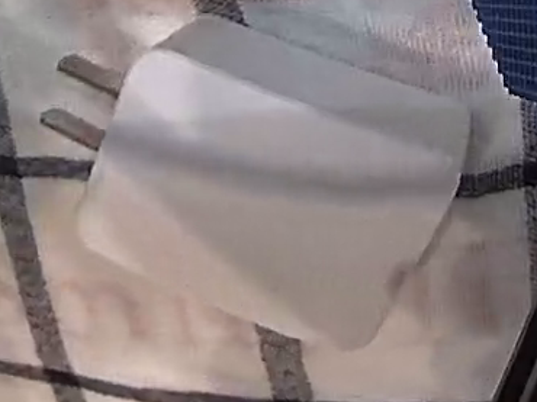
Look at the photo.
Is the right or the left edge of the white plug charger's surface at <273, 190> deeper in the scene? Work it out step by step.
Normal (right, down, forward): (-0.29, 0.46, -0.84)
Result: The left edge.
